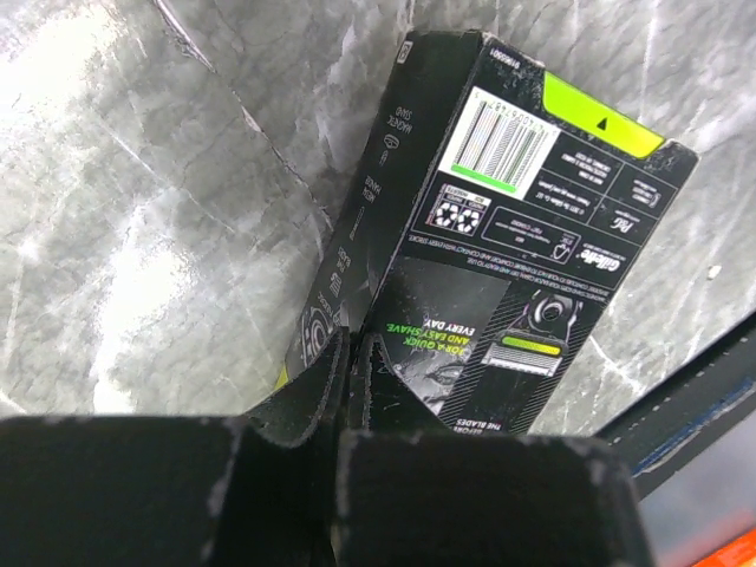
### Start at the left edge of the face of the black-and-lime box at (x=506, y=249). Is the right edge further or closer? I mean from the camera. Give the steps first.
Normal (right, down, forward): [0.30, 0.47, -0.83]
Result: Further.

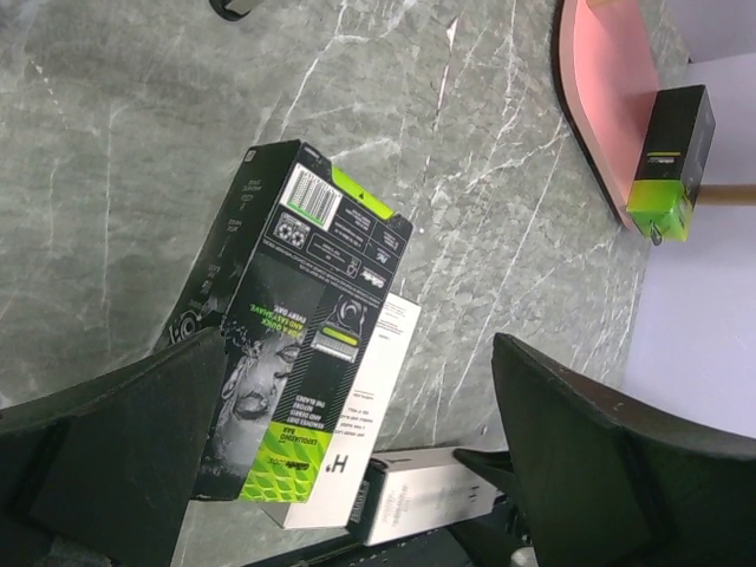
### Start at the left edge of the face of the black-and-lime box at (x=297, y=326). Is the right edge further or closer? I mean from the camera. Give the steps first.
Normal (right, down, forward): [0.68, 0.14, -0.72]
Result: Further.

